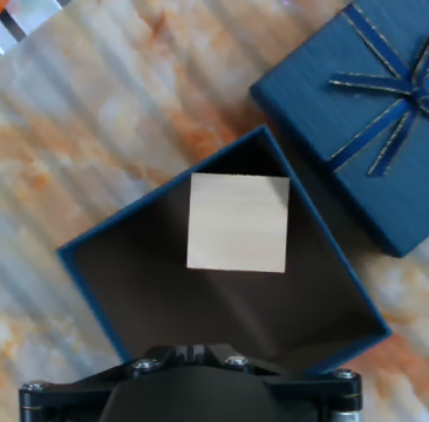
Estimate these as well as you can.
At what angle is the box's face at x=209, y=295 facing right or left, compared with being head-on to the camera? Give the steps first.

Normal (right, down, forward): x=0.01, y=0.06, z=-1.00
Result: 0°

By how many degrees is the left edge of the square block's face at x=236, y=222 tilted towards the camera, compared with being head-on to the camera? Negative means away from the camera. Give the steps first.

Normal (right, down, forward): x=0.01, y=0.01, z=-1.00
Result: 3

